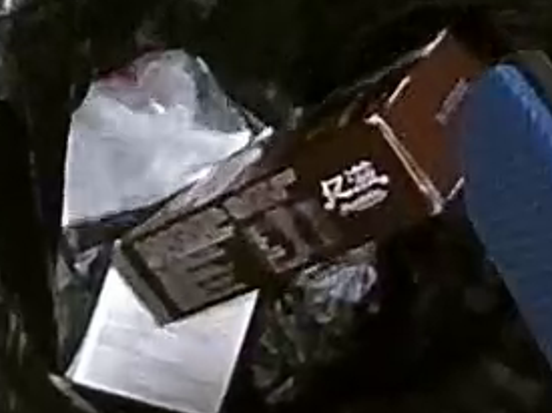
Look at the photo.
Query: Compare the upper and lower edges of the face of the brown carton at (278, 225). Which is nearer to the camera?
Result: Upper.
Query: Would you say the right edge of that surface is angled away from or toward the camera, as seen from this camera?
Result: Toward.
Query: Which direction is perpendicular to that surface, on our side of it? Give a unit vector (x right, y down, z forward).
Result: [-0.48, 0.49, -0.72]
